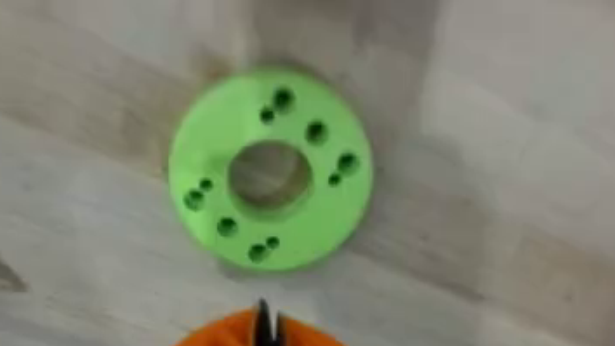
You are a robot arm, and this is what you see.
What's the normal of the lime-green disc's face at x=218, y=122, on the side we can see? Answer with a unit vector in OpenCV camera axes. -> (0.06, 0.34, -0.94)
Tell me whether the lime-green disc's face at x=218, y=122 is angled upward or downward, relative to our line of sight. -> down
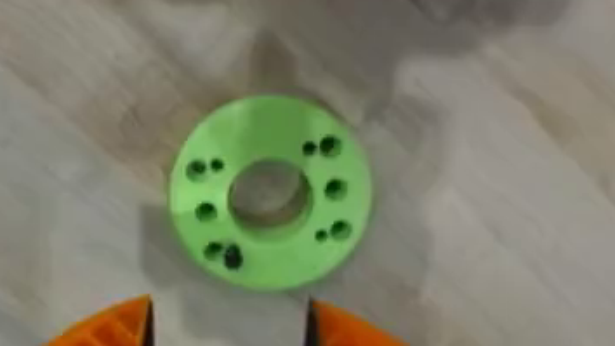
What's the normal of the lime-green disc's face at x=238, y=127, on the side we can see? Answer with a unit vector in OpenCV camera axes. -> (0.10, 0.23, -0.97)
